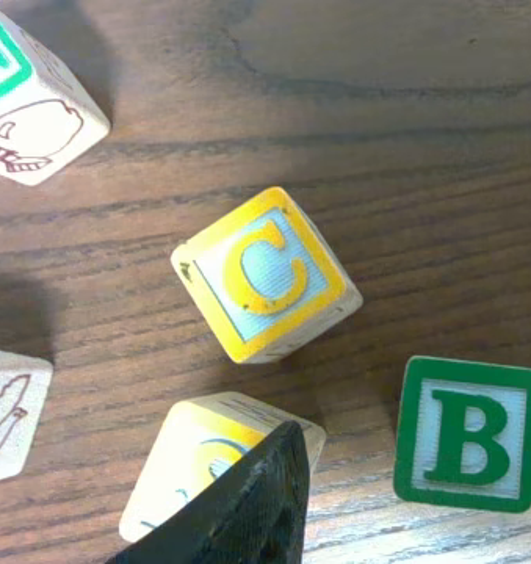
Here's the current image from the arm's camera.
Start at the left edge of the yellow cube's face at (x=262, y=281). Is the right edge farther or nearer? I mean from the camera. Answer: nearer
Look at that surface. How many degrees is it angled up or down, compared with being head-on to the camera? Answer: 9° up
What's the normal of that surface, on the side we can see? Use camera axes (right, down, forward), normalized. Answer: [-0.29, -0.14, -0.95]
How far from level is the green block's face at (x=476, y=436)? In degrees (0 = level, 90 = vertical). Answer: 1°
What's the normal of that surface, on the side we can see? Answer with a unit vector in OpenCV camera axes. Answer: [-0.31, -0.15, -0.94]
